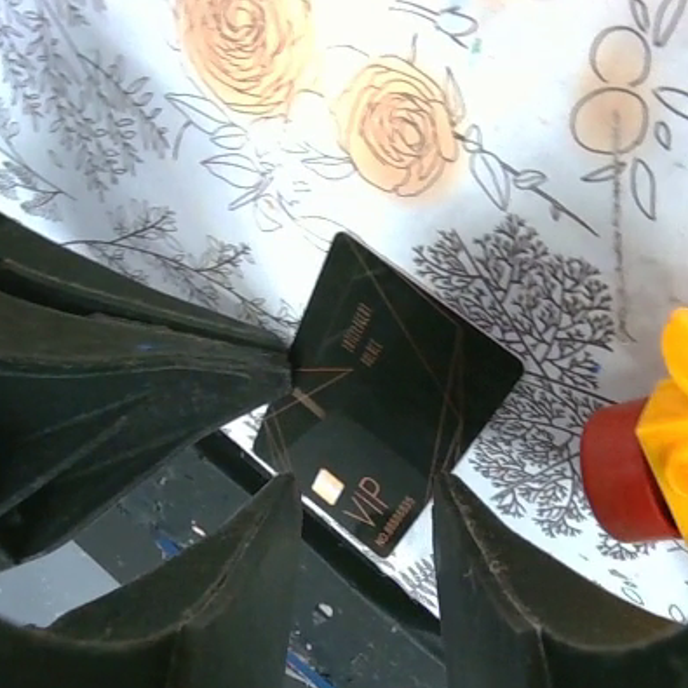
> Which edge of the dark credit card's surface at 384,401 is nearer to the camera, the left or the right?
right
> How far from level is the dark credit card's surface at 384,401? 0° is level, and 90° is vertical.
1°
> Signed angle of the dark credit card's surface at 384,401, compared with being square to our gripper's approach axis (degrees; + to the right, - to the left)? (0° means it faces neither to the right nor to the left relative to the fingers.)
-32
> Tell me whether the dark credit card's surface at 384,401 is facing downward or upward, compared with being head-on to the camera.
down
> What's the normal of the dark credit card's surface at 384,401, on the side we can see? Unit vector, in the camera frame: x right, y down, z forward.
(-0.54, 0.40, -0.74)
